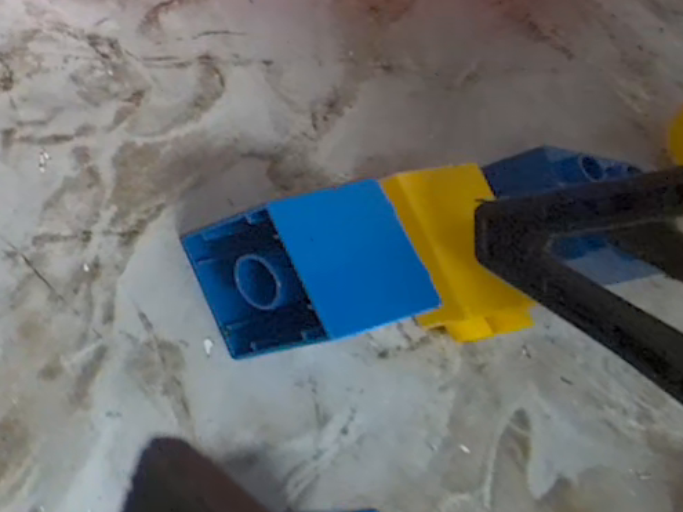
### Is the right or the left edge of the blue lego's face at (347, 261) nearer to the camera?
Left.

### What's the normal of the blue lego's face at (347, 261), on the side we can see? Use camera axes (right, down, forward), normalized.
[0.71, -0.28, -0.65]

